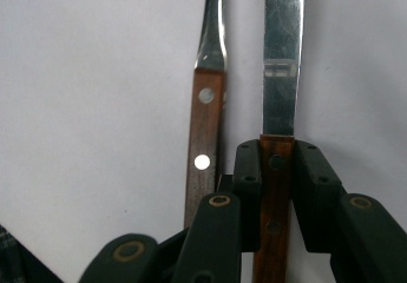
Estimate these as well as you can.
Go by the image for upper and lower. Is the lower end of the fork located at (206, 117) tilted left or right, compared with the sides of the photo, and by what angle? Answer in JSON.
{"direction": "left", "degrees": 5}

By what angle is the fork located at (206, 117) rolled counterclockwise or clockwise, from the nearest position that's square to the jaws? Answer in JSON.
{"direction": "clockwise", "degrees": 6}

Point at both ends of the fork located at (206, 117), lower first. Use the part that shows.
(196, 227) and (217, 0)

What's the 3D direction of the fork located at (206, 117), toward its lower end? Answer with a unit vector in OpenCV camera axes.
[-0.09, 0.99, 0.09]

